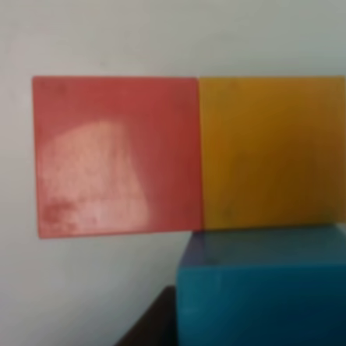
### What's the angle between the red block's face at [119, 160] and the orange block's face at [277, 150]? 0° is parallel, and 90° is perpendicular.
1°

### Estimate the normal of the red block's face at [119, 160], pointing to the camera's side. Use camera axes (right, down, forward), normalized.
(-0.03, 0.01, -1.00)

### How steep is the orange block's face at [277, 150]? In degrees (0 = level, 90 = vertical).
1°

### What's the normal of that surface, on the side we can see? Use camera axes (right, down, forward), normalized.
(-0.03, 0.02, -1.00)

